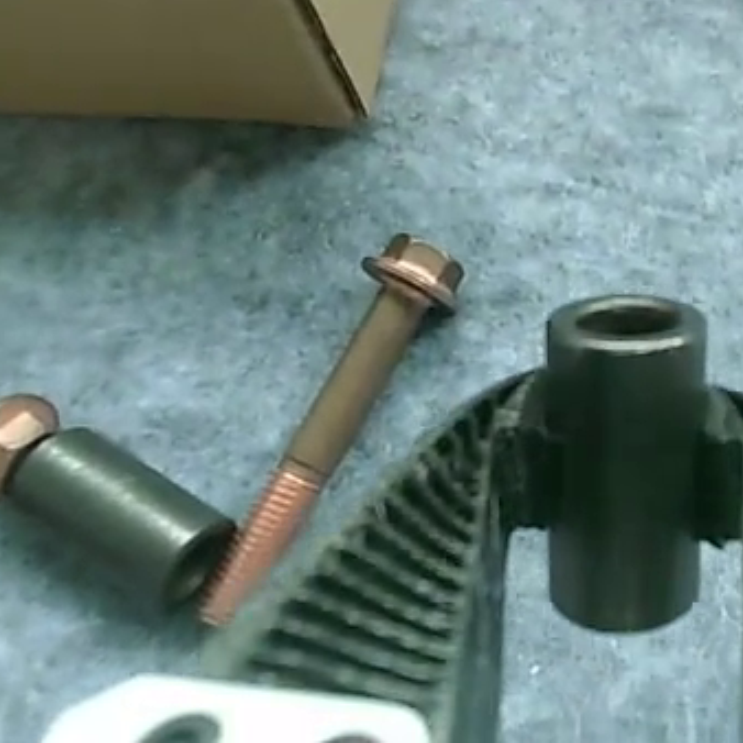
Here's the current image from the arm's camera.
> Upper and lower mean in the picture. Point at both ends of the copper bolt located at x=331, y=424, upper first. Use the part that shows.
x=434, y=247 and x=213, y=626
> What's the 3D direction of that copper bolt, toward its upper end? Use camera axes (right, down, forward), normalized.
x=0.48, y=-0.88, z=0.05
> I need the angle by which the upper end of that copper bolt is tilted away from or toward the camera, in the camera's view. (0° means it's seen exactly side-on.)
0°
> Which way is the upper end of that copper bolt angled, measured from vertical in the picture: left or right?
right
